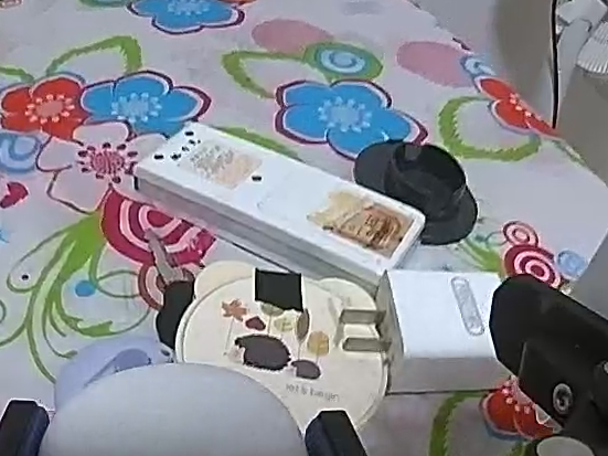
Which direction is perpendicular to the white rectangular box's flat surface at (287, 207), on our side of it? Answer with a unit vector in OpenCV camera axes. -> [0.07, -0.74, -0.67]
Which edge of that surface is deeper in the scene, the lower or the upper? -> The upper edge
